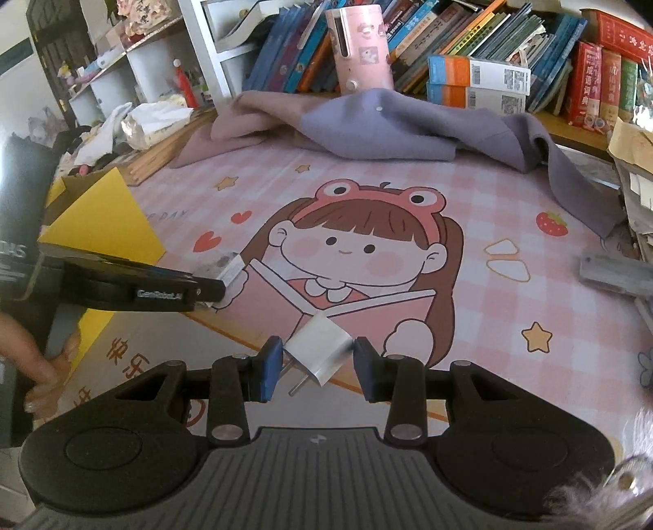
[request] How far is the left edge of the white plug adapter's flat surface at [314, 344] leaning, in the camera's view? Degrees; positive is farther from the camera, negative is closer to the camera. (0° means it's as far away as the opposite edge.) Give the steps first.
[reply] Normal (right, down, forward): (-0.14, -0.64, -0.75)
Result: 11
